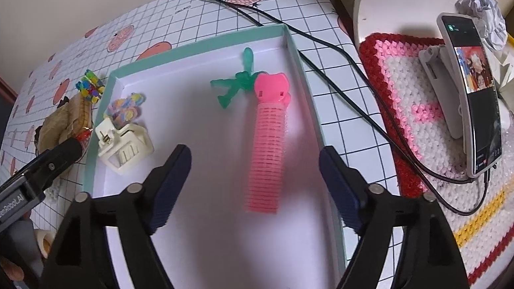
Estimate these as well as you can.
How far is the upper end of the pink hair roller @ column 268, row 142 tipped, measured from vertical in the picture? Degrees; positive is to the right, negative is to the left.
6
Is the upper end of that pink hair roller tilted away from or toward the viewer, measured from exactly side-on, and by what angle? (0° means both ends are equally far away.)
away by 15 degrees
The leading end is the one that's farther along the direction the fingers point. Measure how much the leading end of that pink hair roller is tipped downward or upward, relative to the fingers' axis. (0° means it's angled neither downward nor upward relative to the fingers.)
up by 48 degrees
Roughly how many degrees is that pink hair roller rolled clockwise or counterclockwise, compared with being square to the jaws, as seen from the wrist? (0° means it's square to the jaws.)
CW by 9 degrees
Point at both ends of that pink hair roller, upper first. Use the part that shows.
column 275, row 72 and column 260, row 212
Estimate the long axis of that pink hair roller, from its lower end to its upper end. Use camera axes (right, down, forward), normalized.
[0.12, -0.97, 0.21]
